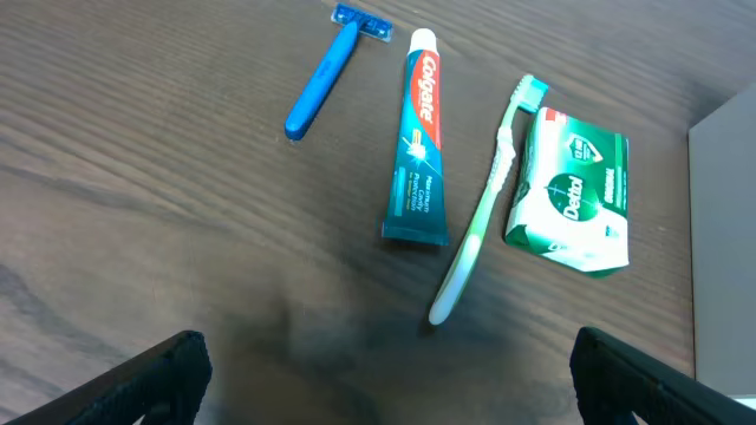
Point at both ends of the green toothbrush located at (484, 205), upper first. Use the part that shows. (527, 74) and (443, 328)
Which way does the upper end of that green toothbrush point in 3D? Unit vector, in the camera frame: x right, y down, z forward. x=0.39, y=-0.78, z=0.49
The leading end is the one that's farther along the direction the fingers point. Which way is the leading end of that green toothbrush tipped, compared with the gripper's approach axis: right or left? Right
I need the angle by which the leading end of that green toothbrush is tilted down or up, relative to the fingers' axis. 32° up
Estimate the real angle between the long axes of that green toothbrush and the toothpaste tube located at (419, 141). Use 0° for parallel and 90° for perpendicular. 20°
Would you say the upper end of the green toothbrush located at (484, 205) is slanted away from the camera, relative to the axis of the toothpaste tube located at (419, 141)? Yes
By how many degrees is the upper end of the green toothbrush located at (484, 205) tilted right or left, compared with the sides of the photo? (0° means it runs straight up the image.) 18° right
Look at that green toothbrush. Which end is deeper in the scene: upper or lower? Upper
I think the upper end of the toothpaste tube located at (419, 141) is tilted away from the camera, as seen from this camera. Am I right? Yes
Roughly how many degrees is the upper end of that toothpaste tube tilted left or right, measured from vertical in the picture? 4° right
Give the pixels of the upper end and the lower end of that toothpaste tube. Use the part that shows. (427, 28) and (412, 243)
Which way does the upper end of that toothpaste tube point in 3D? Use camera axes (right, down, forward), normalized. x=0.10, y=-0.92, z=0.37
